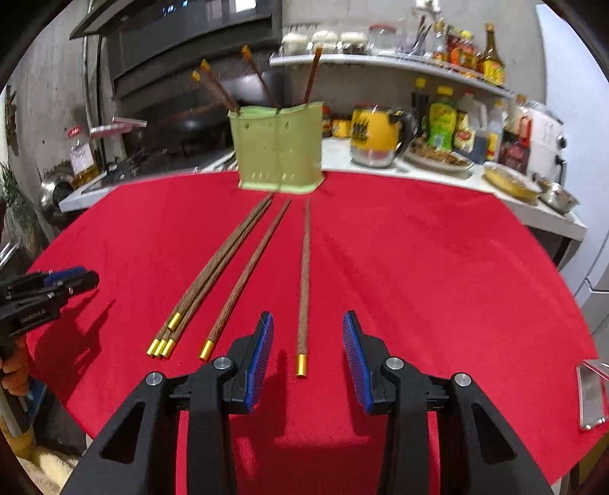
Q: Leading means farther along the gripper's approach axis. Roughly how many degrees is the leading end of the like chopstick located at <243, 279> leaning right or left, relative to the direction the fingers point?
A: right by 12°
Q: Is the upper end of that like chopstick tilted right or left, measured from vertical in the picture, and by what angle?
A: right by 29°
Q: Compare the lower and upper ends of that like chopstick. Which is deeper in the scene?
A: the upper end
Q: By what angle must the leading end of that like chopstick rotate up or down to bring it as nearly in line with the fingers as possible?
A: turn it down by 25°
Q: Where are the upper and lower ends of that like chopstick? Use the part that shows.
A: <289, 200> and <202, 360>
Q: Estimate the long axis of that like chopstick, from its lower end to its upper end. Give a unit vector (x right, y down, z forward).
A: [0.20, -0.59, 0.78]
